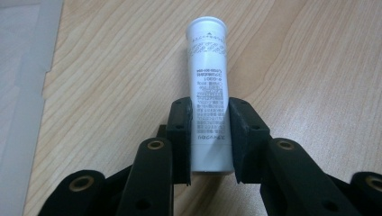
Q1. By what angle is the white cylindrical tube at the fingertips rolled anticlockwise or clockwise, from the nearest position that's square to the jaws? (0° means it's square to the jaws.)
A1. 1° anticlockwise

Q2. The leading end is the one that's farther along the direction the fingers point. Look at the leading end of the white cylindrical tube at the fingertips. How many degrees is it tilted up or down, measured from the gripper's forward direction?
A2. 59° up

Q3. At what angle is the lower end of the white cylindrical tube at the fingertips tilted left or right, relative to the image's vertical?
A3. 2° right

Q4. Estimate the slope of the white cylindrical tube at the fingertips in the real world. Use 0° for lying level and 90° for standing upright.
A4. 10°

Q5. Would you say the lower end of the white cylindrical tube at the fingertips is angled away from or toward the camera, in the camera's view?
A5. Toward the camera

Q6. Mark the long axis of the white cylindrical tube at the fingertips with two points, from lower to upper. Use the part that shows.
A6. column 212, row 174 and column 205, row 17

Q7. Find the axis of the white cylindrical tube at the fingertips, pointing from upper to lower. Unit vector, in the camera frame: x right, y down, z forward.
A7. [0.02, 0.97, -0.24]

